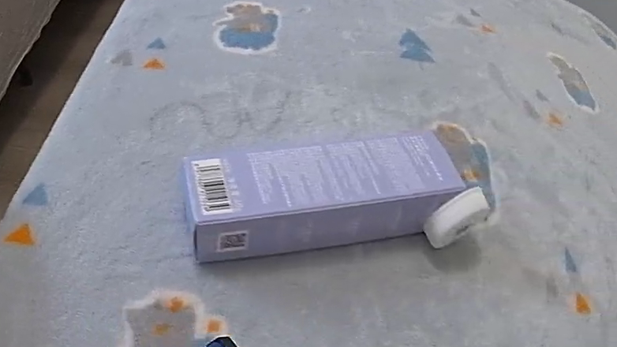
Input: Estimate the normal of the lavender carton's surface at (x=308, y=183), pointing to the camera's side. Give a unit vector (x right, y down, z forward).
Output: (0.16, -0.70, -0.70)
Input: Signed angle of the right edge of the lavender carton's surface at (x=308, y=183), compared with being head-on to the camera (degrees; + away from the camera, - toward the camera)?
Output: 13
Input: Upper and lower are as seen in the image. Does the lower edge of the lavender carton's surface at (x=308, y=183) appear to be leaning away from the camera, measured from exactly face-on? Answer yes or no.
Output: No.
